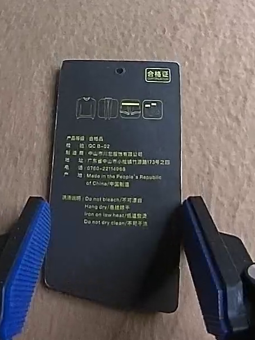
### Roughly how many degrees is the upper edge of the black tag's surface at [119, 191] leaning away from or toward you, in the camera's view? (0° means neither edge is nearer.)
7° away from me

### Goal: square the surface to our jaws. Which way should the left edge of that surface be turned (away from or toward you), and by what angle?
turn it 6° toward me

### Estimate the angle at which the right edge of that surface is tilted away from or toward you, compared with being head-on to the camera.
4° toward me

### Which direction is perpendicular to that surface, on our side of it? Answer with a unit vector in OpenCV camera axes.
x=-0.05, y=-0.18, z=-0.98

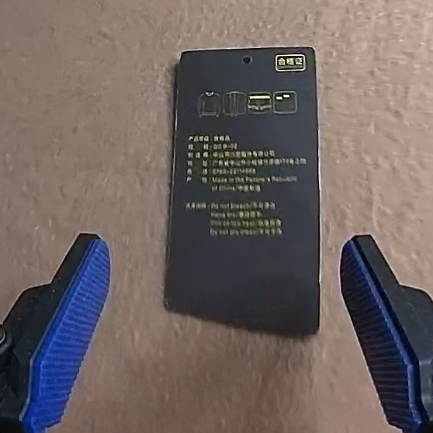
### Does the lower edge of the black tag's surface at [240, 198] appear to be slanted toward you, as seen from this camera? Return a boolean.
true

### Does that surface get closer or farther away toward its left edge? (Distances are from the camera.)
farther away

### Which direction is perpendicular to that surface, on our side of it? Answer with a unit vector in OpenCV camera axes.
x=-0.21, y=-0.15, z=-0.97

